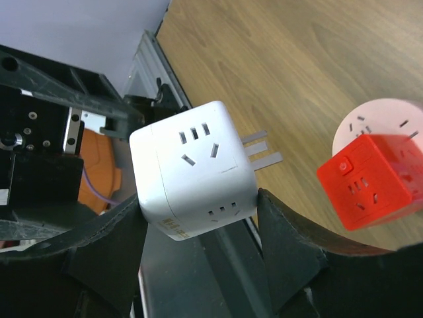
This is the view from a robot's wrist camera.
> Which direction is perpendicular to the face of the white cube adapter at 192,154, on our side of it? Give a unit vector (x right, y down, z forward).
[-0.16, -0.45, -0.88]
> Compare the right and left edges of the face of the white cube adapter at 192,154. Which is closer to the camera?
the right edge
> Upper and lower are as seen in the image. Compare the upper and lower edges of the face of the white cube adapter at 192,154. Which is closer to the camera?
the lower edge
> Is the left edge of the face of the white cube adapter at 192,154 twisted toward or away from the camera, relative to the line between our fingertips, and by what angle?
away from the camera by 9 degrees
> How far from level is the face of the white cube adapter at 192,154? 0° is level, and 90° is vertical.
46 degrees
